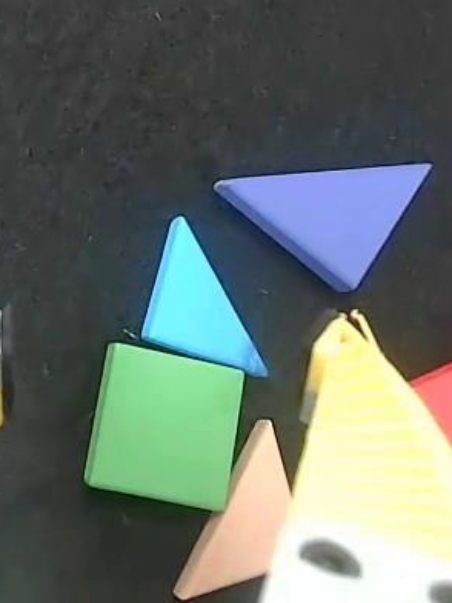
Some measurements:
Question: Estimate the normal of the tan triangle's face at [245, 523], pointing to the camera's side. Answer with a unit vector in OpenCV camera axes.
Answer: [0.40, -0.12, -0.91]

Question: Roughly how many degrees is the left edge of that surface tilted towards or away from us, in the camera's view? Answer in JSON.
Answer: {"direction": "towards", "degrees": 25}

